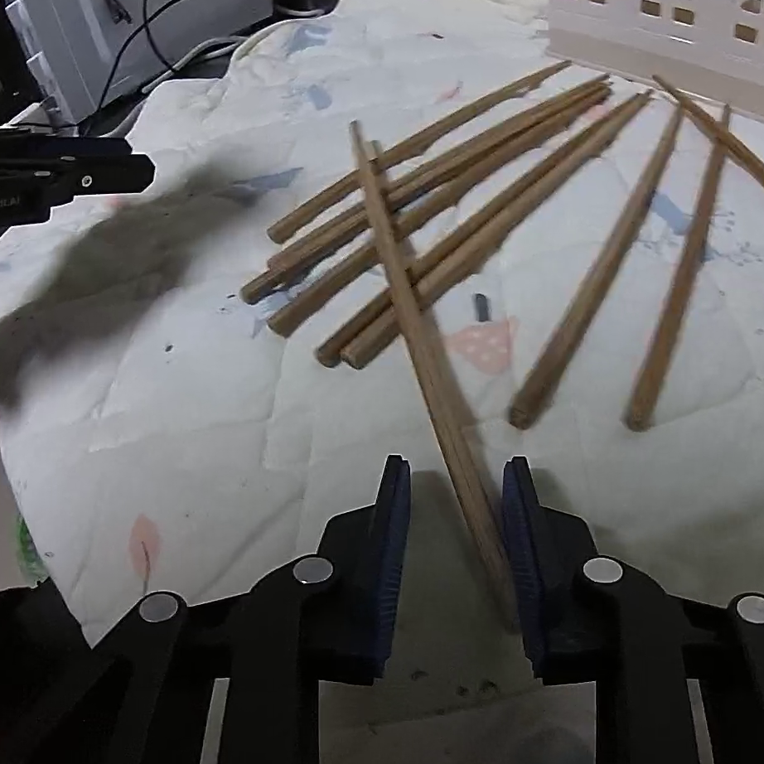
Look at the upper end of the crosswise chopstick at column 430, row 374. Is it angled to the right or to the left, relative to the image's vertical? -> left
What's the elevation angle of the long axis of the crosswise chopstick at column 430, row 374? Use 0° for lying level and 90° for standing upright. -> 0 degrees
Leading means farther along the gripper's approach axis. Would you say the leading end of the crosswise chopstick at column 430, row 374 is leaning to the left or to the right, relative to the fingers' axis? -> left
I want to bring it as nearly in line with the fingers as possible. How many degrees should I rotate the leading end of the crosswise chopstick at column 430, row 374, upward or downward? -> turn it down by 34 degrees
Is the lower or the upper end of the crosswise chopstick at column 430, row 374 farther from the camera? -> upper
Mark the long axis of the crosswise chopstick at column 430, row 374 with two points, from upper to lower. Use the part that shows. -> column 349, row 123 and column 516, row 622
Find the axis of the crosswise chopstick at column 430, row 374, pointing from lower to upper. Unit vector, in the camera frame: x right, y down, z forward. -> x=-0.19, y=-0.77, z=0.61
